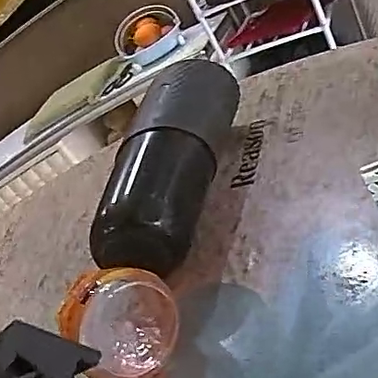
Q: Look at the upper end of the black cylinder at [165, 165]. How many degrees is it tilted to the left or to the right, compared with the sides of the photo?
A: 19° to the right
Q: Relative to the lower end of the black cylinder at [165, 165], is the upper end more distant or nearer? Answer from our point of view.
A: more distant
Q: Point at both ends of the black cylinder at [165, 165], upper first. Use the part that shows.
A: [207, 61] and [132, 274]
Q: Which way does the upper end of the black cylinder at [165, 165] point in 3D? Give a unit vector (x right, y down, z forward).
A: [0.18, -0.77, 0.62]
